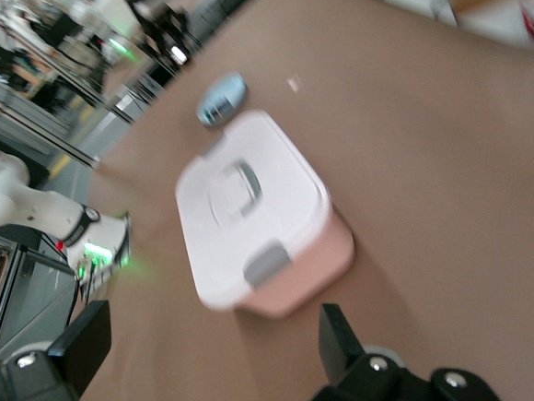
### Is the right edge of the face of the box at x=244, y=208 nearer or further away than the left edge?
Nearer.

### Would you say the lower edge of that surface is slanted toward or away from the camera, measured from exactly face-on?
Toward the camera.

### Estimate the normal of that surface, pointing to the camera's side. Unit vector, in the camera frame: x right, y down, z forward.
(-0.58, -0.48, -0.66)

